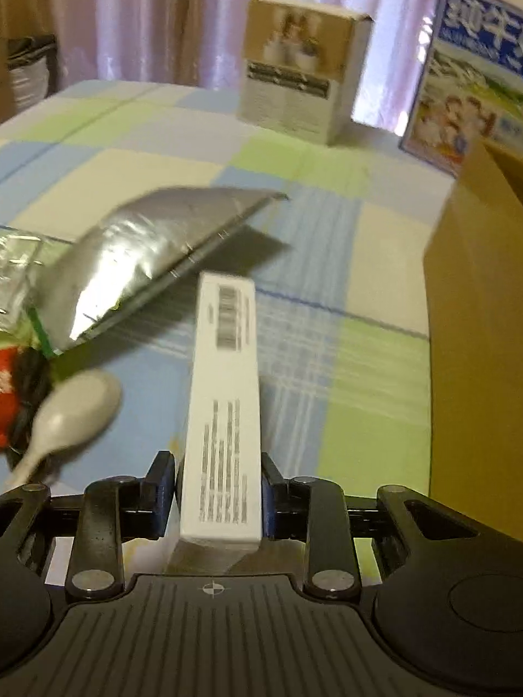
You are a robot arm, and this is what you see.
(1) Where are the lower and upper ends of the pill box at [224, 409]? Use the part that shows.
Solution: [221, 544] and [225, 273]
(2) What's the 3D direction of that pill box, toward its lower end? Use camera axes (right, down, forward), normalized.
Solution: x=0.05, y=0.75, z=-0.65
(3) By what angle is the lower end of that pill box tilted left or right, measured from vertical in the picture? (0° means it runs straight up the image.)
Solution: 1 degree left
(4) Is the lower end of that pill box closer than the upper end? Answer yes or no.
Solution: yes
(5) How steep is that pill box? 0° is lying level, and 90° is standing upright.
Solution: 2 degrees
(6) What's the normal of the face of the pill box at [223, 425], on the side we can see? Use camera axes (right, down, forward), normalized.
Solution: x=0.15, y=-0.65, z=-0.74
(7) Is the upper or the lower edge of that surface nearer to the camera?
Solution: lower
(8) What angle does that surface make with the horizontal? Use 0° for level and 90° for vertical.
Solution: 2 degrees
